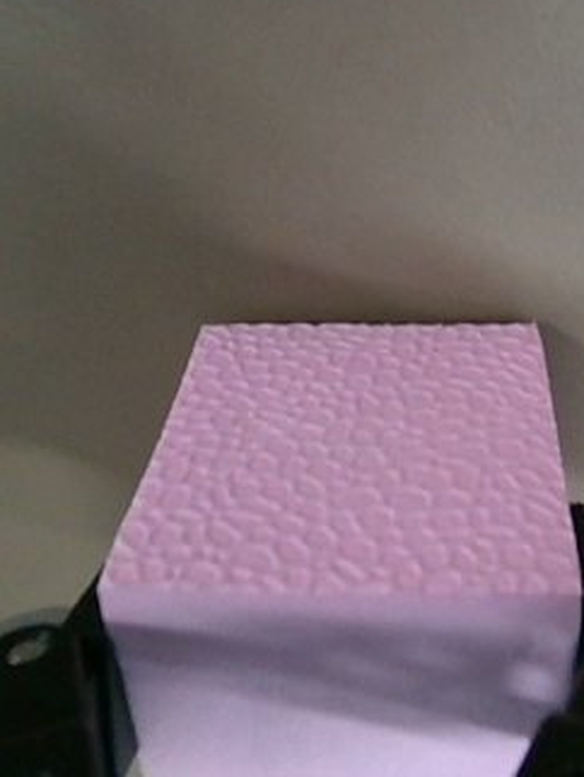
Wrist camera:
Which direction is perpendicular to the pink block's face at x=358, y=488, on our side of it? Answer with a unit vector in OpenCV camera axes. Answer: (-0.09, -0.81, -0.57)
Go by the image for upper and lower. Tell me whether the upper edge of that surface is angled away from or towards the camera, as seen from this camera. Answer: Away from the camera
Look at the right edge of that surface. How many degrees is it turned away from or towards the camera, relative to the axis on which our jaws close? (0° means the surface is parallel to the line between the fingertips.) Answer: 0 degrees
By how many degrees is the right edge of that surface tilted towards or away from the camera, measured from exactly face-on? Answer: Towards the camera by 5 degrees
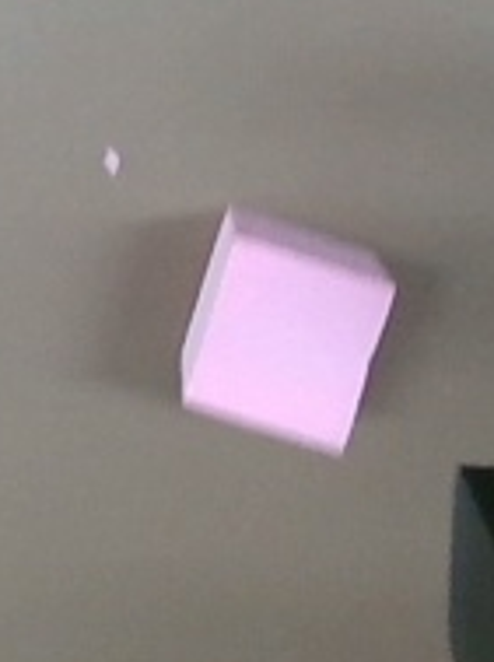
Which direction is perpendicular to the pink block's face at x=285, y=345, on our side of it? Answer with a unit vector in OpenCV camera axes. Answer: (0.03, 0.25, -0.97)
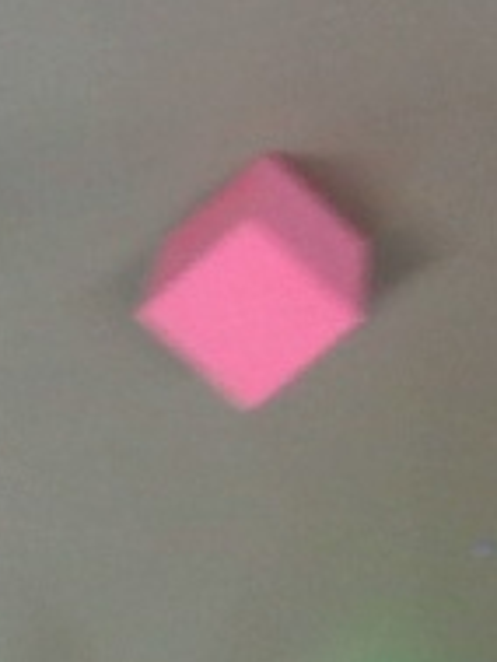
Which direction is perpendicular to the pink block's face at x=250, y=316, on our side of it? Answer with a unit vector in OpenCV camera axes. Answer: (-0.10, 0.49, -0.87)
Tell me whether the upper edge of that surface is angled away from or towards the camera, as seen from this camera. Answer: Towards the camera
